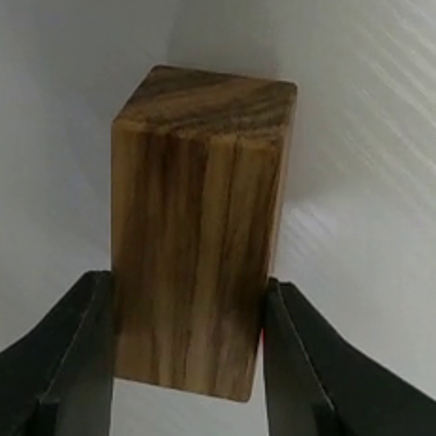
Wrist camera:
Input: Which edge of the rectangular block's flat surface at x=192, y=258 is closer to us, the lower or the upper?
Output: Upper
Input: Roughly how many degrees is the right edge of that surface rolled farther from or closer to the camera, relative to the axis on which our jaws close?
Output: Closer by 14°
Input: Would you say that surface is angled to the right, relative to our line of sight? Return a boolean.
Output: False
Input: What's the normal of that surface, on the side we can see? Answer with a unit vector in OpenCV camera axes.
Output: [-0.20, 0.50, -0.84]
